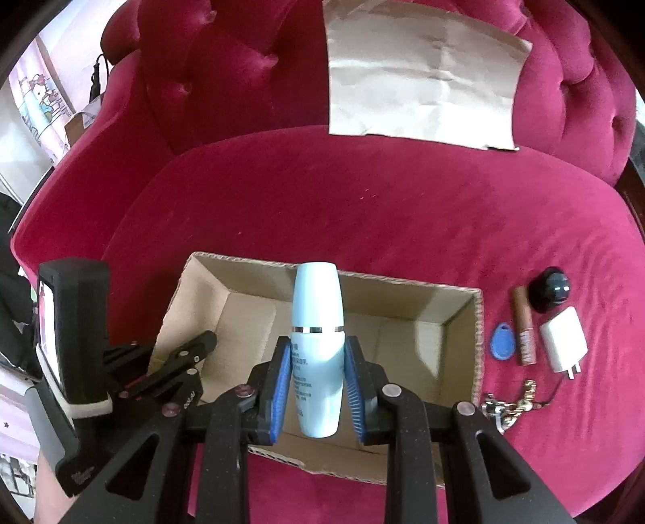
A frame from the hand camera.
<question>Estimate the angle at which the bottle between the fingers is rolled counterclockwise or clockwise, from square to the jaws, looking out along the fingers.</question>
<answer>Counterclockwise by 1°.</answer>
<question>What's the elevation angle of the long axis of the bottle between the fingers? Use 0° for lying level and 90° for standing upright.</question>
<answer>22°.</answer>
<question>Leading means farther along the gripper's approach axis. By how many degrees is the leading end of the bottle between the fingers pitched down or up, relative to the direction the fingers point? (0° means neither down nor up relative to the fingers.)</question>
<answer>Up by 71°.</answer>
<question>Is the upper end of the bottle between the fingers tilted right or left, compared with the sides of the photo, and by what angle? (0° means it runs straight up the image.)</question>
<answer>Left by 1°.</answer>
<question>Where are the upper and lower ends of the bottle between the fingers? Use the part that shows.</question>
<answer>(316,262) and (318,438)</answer>
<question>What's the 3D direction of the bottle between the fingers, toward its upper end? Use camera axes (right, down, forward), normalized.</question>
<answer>(-0.01, -0.99, 0.14)</answer>
